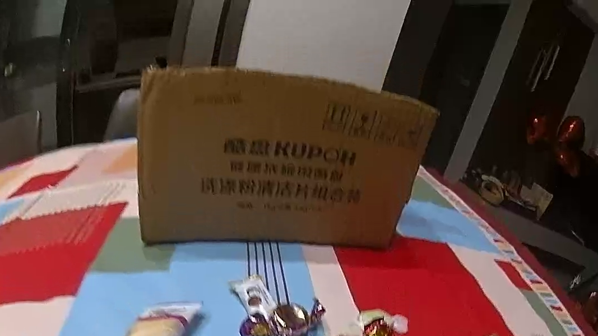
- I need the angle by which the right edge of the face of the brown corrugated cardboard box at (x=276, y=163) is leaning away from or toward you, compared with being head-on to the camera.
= 7 degrees away from me.
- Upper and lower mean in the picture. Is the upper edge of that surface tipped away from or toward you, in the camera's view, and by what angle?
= 19 degrees toward me.
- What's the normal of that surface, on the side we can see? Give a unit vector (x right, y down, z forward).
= x=0.17, y=0.34, z=-0.92
